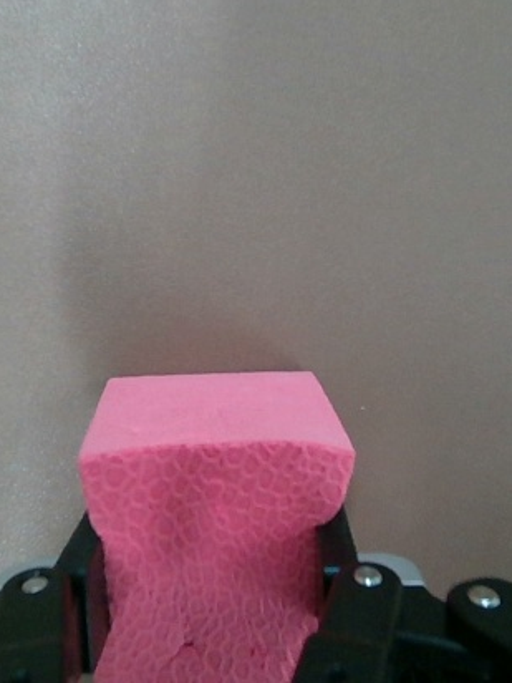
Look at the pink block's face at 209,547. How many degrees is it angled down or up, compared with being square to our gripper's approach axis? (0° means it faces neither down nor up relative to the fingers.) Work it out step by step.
Normal (right, down, forward): [0.11, 0.16, -0.98]
Fingers: [0.00, -0.20, 0.98]
Result: 2 deg up
